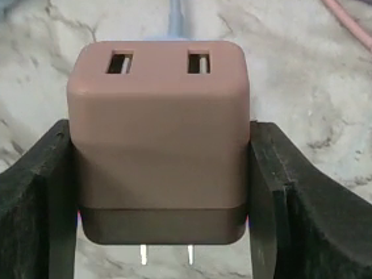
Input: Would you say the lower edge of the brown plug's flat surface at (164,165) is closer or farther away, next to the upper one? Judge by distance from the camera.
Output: farther away
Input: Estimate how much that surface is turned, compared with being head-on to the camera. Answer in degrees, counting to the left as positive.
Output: 5
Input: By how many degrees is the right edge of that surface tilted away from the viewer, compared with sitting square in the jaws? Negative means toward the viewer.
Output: -2
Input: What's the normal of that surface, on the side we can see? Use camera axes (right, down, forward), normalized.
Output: x=-0.04, y=0.50, z=-0.86
